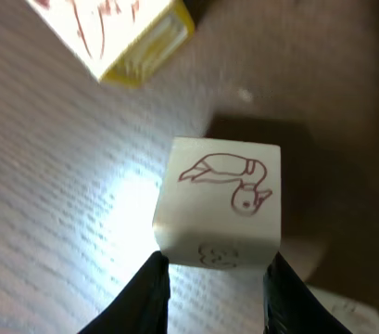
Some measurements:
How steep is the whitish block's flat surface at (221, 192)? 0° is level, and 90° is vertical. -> 40°
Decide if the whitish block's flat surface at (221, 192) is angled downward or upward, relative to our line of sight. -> up
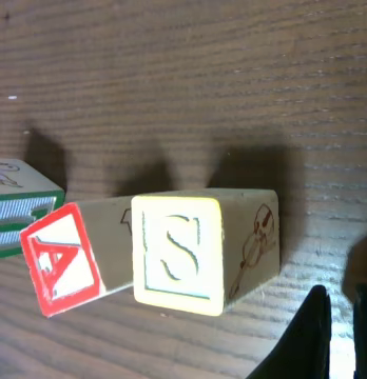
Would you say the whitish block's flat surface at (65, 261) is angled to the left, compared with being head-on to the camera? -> yes
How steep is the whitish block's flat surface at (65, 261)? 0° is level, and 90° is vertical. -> 1°
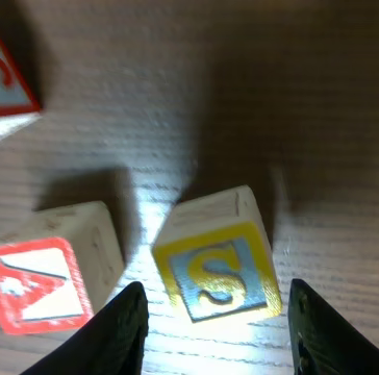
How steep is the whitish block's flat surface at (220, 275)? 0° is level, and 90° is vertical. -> 5°
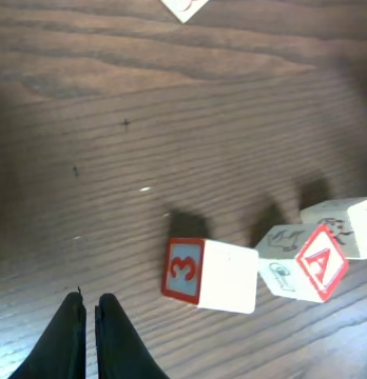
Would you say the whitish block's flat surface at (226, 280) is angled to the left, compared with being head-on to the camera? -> no
